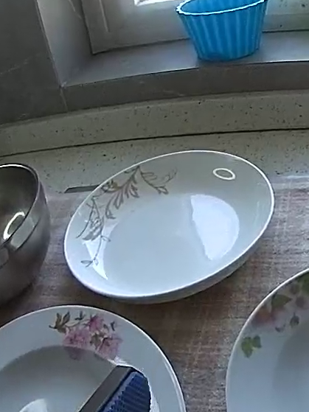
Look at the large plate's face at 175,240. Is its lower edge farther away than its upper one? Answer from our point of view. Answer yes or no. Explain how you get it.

Normal (right, down, forward): x=-0.27, y=-0.76, z=-0.59
Result: No.

